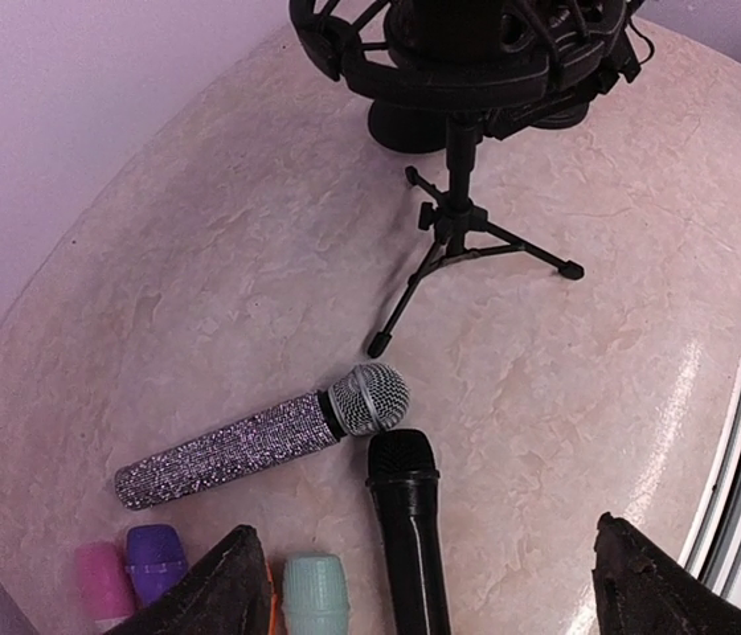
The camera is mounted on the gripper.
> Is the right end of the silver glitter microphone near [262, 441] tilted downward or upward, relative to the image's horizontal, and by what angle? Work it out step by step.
Ends: right [406, 385]; left [116, 493]
Result: 21° up
